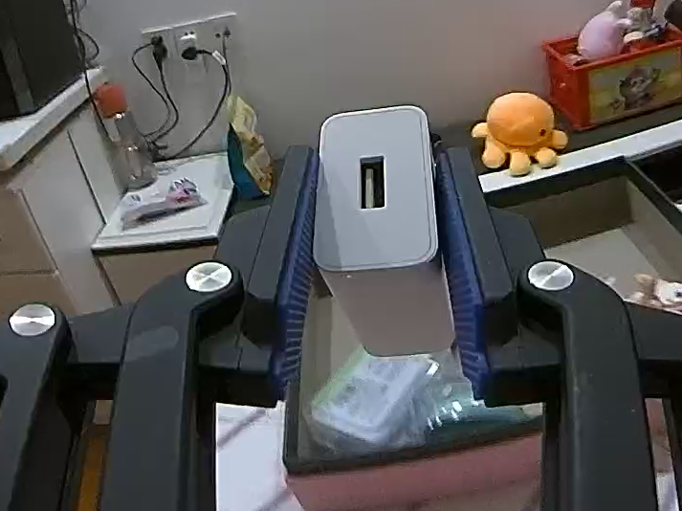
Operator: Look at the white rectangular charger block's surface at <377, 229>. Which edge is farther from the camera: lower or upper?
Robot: upper
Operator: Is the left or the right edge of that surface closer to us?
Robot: right
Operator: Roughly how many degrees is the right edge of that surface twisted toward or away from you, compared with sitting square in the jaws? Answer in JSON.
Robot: {"direction": "toward", "degrees": 10}
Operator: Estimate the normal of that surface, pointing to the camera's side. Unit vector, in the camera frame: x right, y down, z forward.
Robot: [-0.19, -0.44, -0.88]
